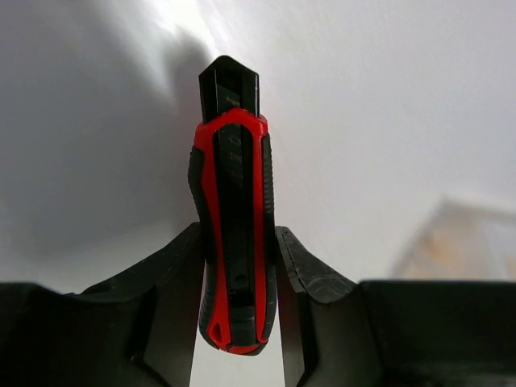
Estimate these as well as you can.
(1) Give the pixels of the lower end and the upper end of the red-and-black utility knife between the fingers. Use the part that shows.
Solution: (242, 355) and (228, 55)
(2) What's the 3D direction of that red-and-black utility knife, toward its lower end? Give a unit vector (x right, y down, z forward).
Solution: [0.02, 0.93, 0.38]
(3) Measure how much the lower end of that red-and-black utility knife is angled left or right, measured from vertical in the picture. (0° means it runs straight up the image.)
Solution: 3 deg right
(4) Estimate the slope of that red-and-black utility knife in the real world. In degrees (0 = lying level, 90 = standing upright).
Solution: 10 deg
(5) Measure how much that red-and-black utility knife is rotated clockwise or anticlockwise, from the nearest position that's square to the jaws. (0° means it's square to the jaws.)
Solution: 1 deg anticlockwise
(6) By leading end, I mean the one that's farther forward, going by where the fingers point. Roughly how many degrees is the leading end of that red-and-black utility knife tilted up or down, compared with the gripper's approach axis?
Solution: 62 deg up
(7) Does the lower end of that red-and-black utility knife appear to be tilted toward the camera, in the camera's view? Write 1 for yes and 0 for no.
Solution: 0
